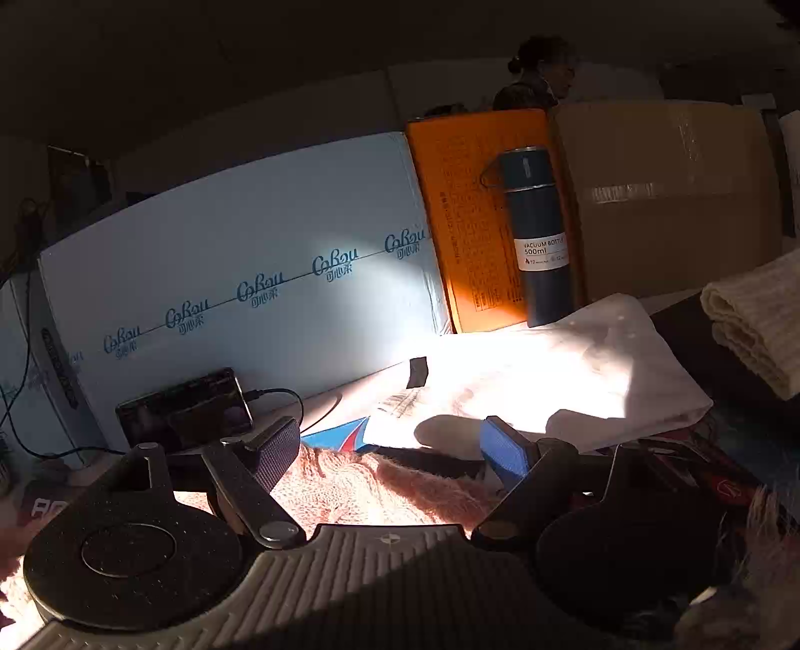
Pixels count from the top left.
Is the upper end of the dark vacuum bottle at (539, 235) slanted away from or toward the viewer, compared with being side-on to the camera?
toward the viewer
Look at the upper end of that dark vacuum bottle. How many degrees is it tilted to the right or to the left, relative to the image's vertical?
9° to the left
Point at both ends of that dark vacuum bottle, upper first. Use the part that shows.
(521, 147) and (550, 324)
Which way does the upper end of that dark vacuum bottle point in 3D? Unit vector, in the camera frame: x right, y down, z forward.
(-0.23, -0.92, -0.32)
